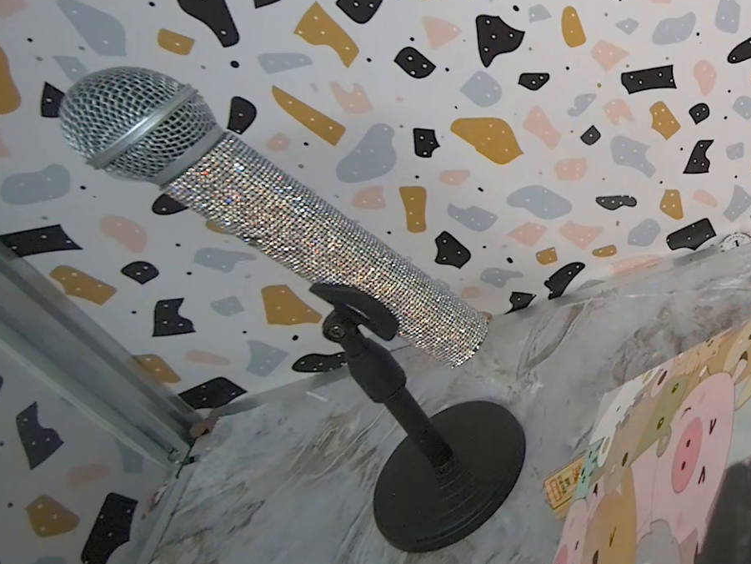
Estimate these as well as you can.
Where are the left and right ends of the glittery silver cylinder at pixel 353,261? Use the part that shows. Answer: 193,161 and 482,342
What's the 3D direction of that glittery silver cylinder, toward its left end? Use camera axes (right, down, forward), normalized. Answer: x=-0.77, y=-0.56, z=-0.29
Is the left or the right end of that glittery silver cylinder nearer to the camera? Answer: The left end
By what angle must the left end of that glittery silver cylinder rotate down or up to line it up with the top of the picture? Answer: Turn it 32° down
